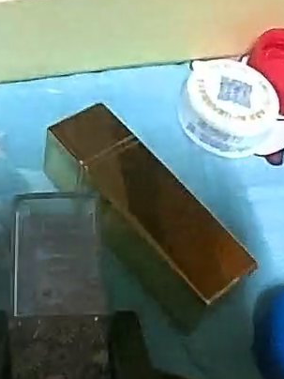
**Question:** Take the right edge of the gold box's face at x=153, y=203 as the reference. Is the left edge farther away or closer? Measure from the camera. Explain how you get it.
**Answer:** Normal (right, down, forward): [0.17, -0.55, -0.81]
Result: Closer

